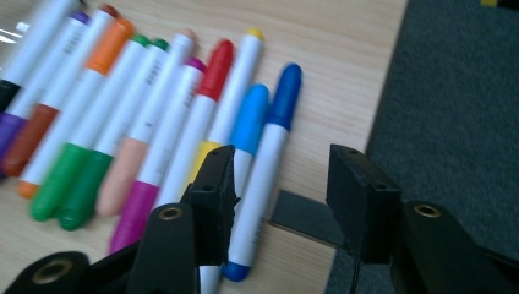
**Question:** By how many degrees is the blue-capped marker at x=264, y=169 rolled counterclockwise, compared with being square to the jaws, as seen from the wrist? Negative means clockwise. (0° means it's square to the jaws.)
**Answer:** -20

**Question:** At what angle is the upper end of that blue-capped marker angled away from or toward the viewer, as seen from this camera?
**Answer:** 14 deg away.

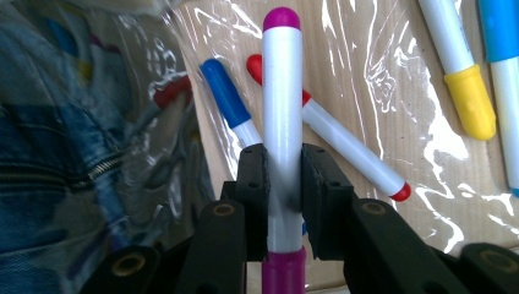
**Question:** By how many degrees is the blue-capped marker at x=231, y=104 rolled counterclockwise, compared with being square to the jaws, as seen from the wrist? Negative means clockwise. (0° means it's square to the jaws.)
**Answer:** 29

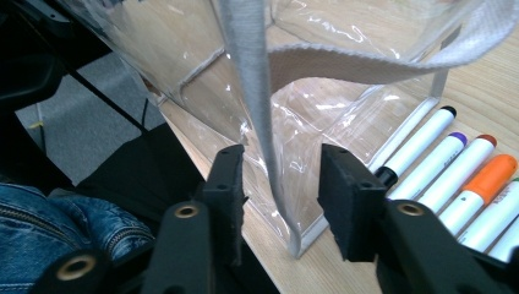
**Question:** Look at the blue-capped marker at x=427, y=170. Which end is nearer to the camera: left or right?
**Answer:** Left.

